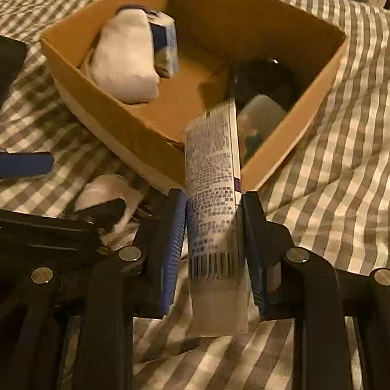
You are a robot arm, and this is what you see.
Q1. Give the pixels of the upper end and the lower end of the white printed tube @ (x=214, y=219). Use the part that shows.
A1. (x=208, y=101) and (x=221, y=335)

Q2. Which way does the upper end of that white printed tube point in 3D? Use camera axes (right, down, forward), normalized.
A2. x=-0.02, y=-0.94, z=0.34

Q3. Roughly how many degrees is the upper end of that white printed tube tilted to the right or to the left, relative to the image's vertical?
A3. 3 degrees left.

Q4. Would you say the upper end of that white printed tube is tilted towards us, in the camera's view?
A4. No.

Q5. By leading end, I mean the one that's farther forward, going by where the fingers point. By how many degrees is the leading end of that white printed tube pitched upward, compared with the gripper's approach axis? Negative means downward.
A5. 41

